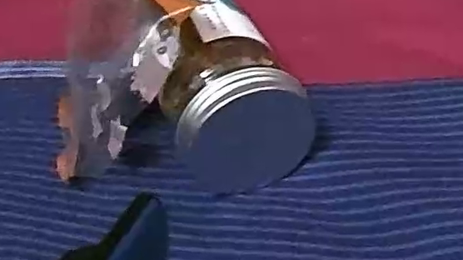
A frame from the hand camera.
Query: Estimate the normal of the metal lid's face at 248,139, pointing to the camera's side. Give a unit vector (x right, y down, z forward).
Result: [0.32, 0.59, -0.74]
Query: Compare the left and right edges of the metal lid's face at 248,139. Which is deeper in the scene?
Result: Right
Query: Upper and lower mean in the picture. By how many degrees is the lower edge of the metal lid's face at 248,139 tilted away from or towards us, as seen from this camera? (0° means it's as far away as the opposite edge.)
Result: Away by 40°
